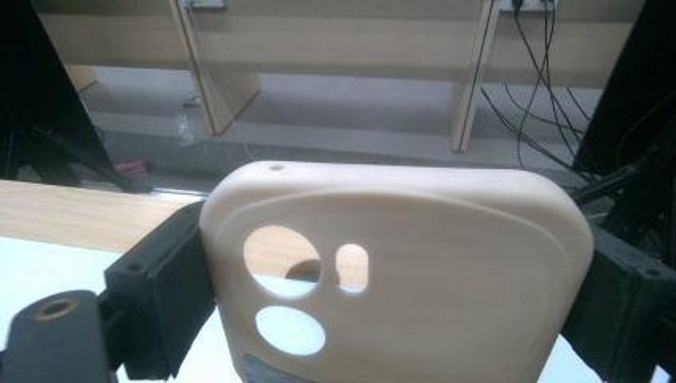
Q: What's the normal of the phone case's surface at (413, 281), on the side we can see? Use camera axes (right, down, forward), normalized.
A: [-0.17, 0.37, -0.91]
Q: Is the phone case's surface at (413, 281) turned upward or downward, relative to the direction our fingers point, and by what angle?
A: 4° down
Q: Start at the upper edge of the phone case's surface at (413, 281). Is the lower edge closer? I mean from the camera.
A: no
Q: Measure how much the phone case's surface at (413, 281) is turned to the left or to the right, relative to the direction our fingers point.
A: 10° left
